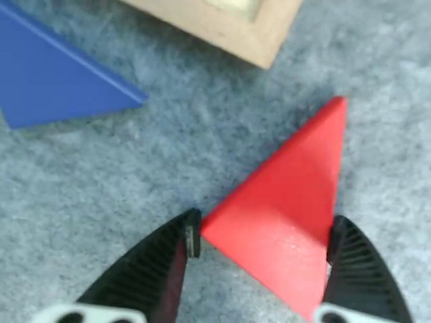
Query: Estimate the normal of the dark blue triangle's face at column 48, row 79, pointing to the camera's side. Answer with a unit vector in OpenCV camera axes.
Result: x=-0.06, y=0.33, z=-0.94
